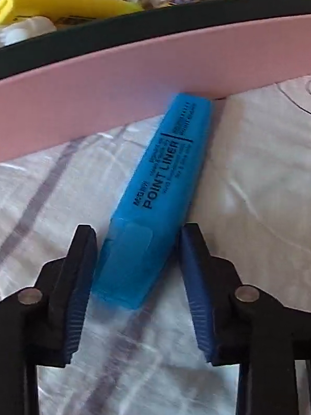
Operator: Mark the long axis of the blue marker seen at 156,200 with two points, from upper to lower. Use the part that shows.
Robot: 196,95 and 113,304
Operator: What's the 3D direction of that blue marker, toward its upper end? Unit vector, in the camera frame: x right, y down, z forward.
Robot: (0.33, -0.84, 0.43)
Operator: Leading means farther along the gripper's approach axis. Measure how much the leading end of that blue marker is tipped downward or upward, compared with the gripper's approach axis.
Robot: 39° up
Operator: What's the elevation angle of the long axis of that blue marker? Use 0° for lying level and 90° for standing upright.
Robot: 2°
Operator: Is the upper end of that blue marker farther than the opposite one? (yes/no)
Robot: yes
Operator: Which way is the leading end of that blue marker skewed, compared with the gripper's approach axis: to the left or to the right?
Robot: right
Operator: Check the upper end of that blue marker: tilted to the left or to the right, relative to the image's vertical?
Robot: right
